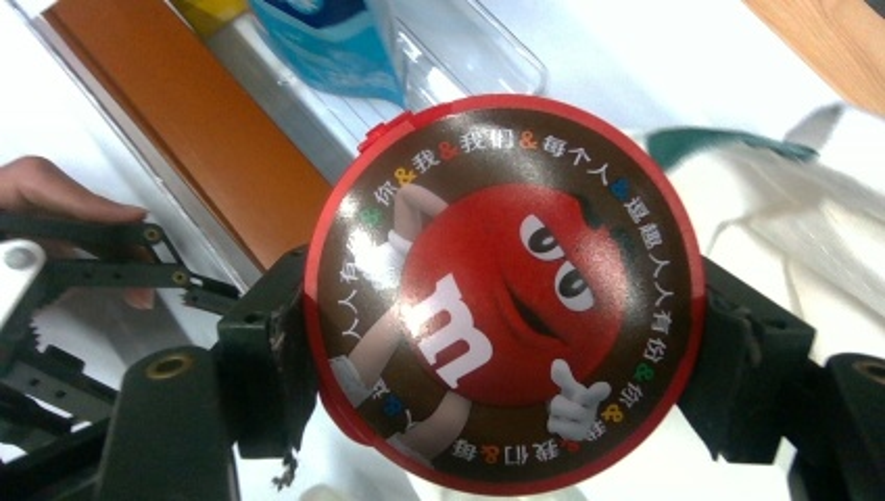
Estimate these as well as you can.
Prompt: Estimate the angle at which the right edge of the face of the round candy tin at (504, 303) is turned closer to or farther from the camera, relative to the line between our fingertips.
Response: Closer by 2°

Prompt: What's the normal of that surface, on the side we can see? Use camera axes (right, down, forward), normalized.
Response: x=-0.02, y=0.05, z=-1.00

